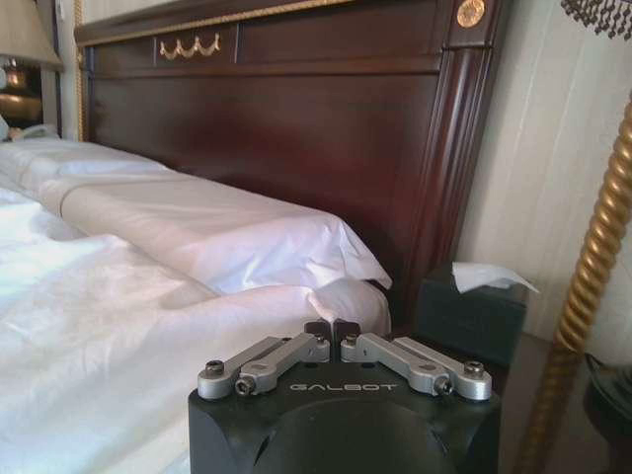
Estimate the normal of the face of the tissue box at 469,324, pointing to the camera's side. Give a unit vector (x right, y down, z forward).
(-0.42, 0.20, -0.89)
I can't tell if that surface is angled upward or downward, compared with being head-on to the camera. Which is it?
downward
